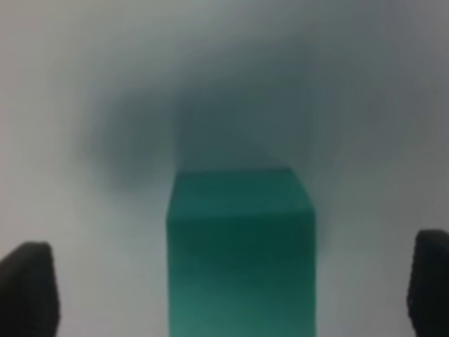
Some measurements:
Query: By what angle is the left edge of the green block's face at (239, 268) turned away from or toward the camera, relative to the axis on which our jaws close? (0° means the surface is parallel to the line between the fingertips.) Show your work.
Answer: Normal (right, down, forward): (0.06, 0.08, -1.00)
Line between the fingertips: (1.00, 0.00, 0.06)
Result: 0 degrees
